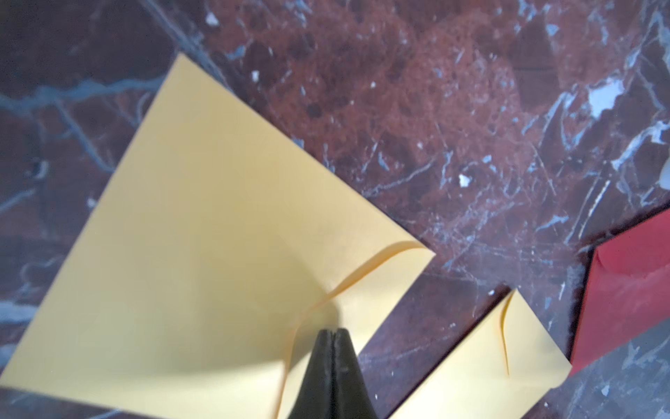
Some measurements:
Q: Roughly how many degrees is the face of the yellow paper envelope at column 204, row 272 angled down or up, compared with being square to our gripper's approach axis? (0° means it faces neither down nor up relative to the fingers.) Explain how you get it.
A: Normal (right, down, forward): (0.27, 0.30, -0.91)
Fingers: (-0.01, -0.46, 0.89)
Result: 9° up
